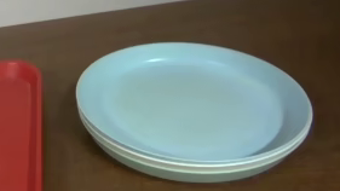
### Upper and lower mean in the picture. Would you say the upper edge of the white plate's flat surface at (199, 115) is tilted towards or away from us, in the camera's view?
away

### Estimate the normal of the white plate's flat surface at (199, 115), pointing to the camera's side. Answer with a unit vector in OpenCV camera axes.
[0.06, -0.80, -0.60]

